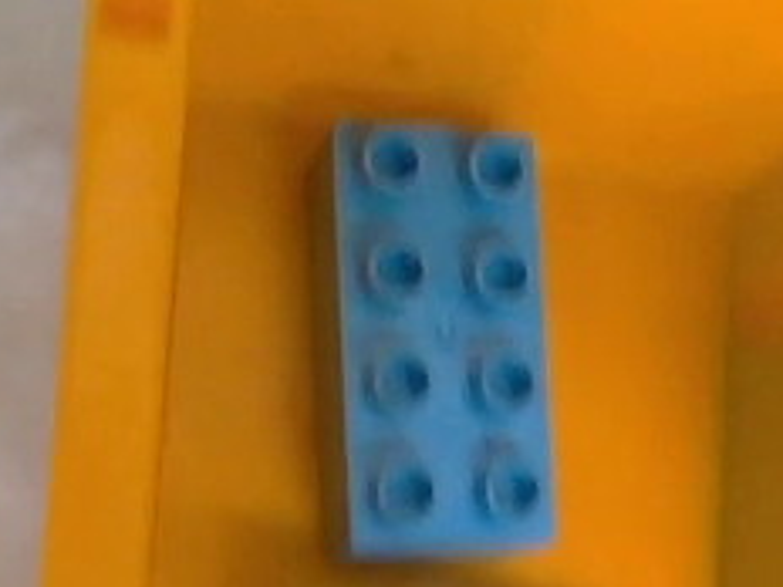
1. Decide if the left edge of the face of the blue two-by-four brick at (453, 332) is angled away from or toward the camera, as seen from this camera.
Toward the camera.
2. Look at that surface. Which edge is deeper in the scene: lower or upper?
The upper edge.
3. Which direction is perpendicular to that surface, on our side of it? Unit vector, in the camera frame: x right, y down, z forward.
x=0.23, y=-0.23, z=-0.95
